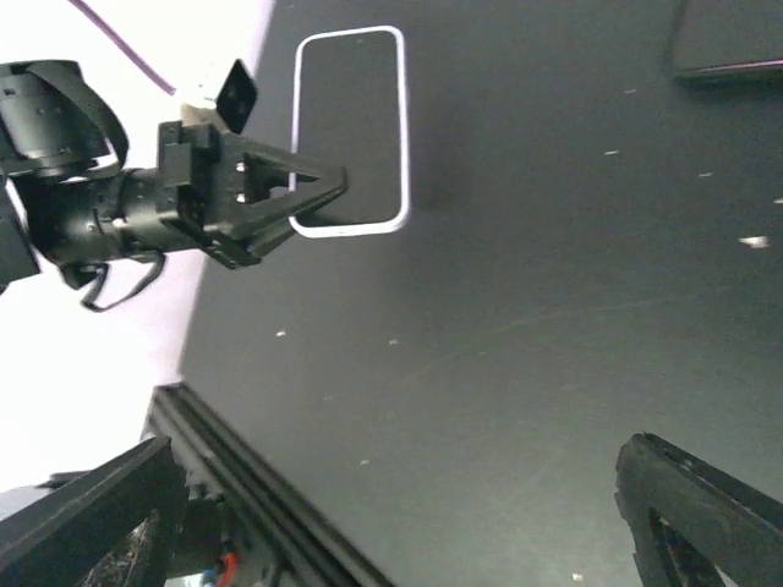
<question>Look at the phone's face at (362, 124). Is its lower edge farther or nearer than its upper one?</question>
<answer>nearer</answer>
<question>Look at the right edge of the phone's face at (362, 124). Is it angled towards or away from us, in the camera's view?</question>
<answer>towards</answer>
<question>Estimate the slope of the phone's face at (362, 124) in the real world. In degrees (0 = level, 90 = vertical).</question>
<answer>32 deg</answer>
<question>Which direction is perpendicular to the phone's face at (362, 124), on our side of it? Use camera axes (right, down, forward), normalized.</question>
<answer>(-0.26, -0.20, -0.94)</answer>
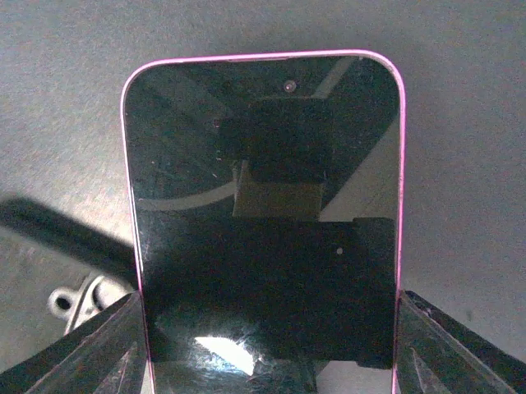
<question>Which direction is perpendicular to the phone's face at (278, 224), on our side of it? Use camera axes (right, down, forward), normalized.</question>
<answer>(-0.05, 0.12, -0.99)</answer>
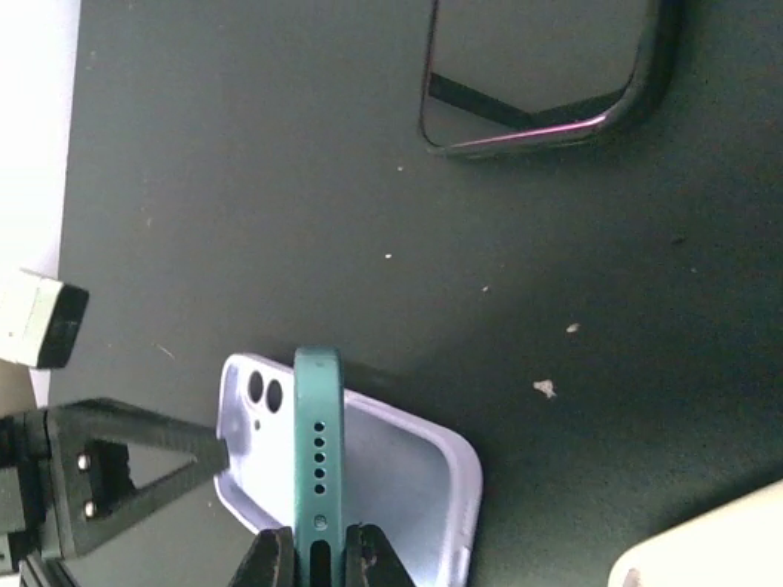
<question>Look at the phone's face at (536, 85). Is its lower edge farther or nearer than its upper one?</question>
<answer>nearer</answer>
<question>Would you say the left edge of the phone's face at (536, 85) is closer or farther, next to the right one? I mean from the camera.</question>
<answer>farther</answer>
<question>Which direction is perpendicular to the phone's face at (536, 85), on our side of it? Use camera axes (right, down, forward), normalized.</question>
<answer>(-0.70, -0.12, -0.70)</answer>
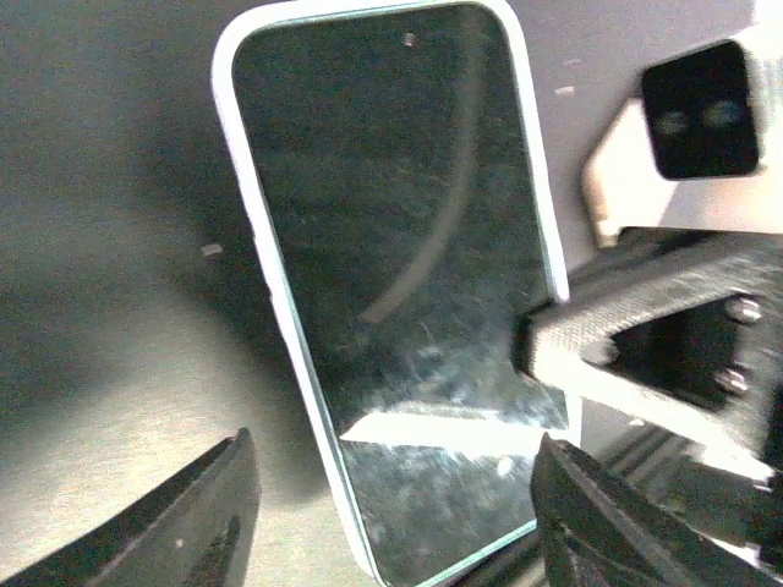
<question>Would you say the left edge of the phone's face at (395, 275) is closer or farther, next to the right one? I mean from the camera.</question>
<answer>closer</answer>
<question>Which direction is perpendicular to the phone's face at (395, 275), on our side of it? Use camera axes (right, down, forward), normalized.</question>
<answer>(0.40, 0.14, -0.90)</answer>
